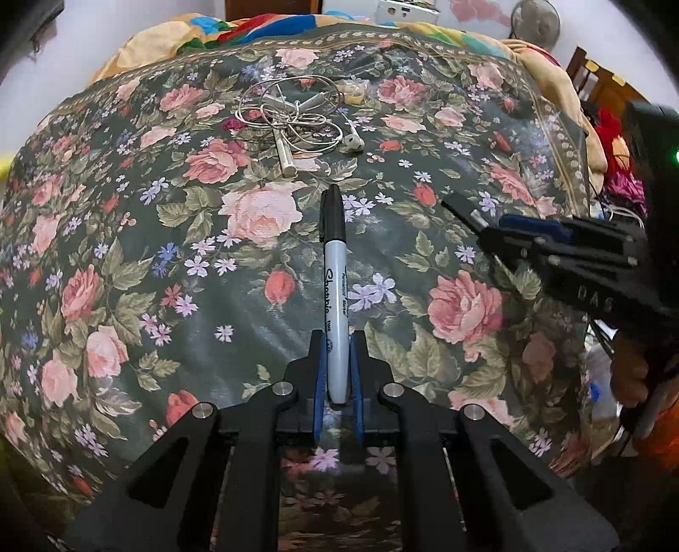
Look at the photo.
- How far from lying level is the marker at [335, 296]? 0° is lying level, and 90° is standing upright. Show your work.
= Ends: lower [339, 408]; upper [332, 184]
Axis, upper to lower (right, down, forward): x=0.03, y=0.89, z=-0.45
Up: x=0.09, y=-0.45, z=-0.89
Result: 0 degrees
